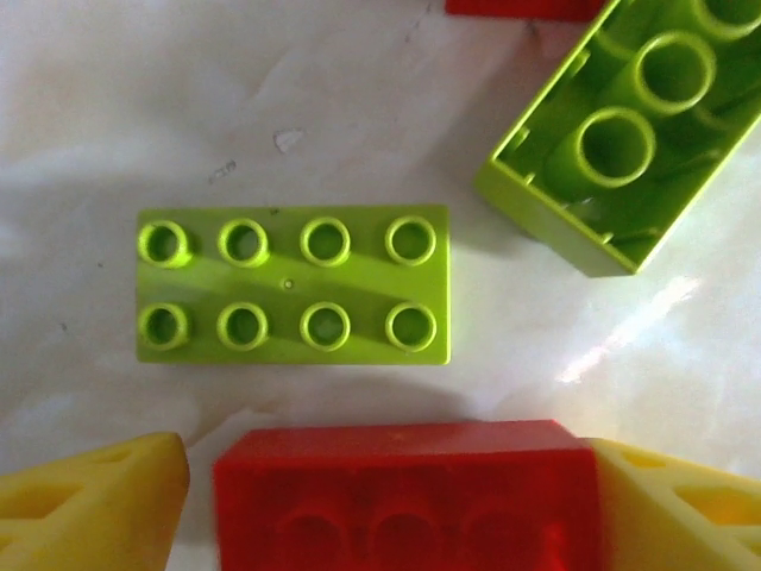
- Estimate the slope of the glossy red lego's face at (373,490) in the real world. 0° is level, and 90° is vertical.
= 2°
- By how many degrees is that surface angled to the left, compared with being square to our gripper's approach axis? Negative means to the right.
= 3
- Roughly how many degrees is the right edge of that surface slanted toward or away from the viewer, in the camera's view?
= 3° toward
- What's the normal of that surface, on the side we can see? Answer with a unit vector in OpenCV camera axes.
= x=-0.04, y=-0.05, z=-1.00
